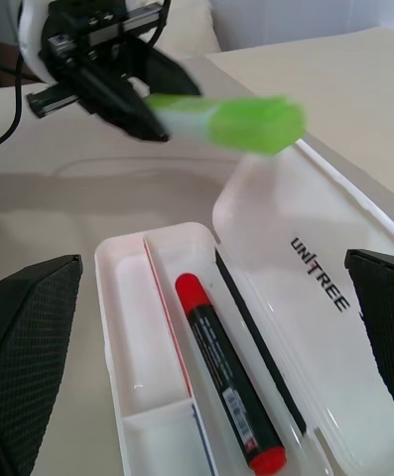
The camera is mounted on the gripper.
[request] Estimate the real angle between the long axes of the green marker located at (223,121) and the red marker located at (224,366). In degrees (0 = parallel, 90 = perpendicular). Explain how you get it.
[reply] Ends: right (304,132); left (143,110)
Axis, left to right (right, down, forward): (0.71, 0.30, -0.64)
Other ends: upper (183,274); lower (272,474)
Other axis, lower to upper: (-0.33, -0.61, 0.72)
Result: 29 degrees
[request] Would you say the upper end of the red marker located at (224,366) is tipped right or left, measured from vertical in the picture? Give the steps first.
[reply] Ends: upper (183,274); lower (272,474)
Result: Left
